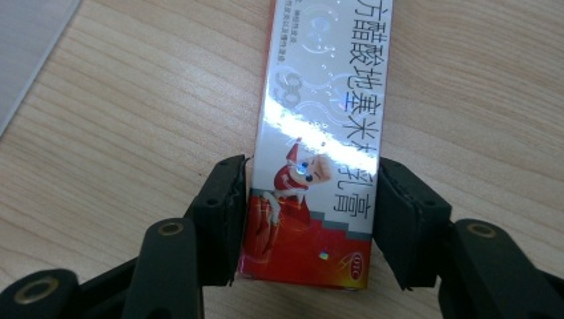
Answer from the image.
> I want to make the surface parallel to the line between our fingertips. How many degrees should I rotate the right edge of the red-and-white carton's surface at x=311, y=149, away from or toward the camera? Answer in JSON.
{"turn": "away", "degrees": 1}
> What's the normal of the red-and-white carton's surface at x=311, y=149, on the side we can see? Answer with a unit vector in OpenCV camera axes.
[-0.01, -0.08, -1.00]
